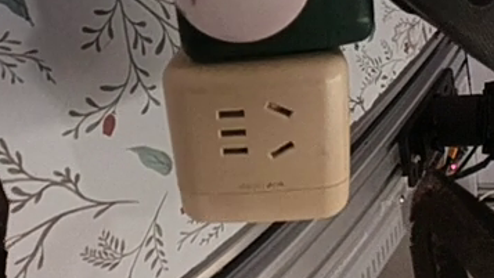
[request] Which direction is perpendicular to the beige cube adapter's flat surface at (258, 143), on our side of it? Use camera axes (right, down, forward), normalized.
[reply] (-0.09, 0.43, -0.90)
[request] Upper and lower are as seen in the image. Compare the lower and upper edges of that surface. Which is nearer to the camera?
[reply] Upper
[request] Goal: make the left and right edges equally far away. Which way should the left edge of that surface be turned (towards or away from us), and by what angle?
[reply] Turn it 4° towards us
